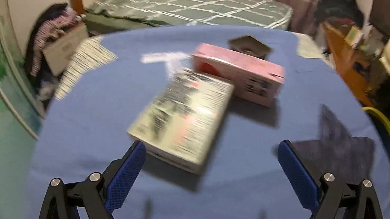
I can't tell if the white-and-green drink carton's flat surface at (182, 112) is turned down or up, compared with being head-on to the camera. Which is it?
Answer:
up
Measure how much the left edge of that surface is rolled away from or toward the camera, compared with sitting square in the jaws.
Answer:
toward by 5°
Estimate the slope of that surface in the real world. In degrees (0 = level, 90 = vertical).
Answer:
2°
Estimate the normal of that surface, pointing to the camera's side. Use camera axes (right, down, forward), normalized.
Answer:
[0.04, -0.65, -0.76]
